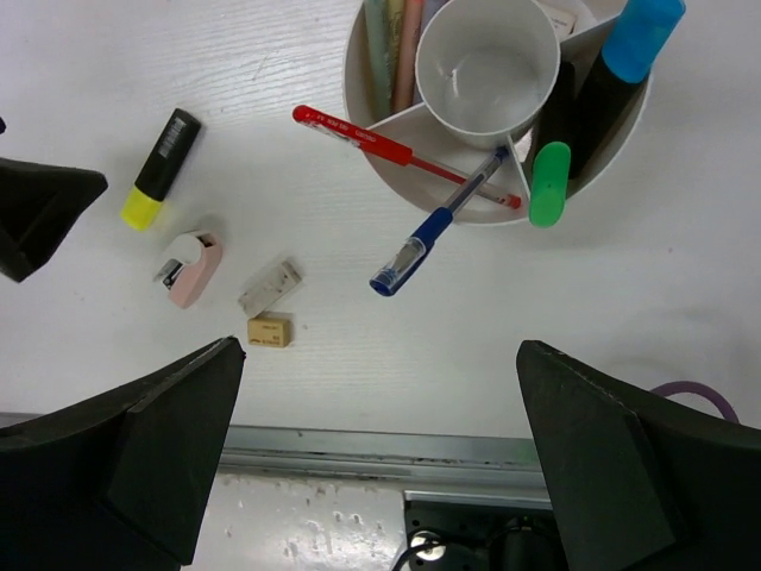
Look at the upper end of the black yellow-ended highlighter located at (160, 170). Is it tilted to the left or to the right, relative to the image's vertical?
To the right.
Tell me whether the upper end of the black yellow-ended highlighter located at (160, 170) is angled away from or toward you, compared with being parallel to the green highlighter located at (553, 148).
Toward me.
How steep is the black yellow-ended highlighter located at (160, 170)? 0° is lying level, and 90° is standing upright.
3 deg.
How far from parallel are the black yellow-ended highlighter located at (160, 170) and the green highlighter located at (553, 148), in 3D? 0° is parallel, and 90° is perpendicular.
49 deg.
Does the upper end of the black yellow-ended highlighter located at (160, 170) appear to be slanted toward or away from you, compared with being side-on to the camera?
Toward me.
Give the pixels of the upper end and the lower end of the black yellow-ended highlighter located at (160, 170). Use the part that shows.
(189, 114) and (131, 227)
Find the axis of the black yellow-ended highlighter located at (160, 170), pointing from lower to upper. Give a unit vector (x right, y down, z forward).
x=0.56, y=-0.78, z=-0.27
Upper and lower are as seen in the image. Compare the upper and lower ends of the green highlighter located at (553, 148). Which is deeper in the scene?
The upper end.
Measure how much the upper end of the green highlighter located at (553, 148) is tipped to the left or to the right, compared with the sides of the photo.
To the right by 8 deg.
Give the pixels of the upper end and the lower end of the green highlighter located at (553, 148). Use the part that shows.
(564, 62) and (543, 227)
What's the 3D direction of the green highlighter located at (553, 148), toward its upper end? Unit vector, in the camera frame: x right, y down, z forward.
x=0.28, y=-0.81, z=0.51
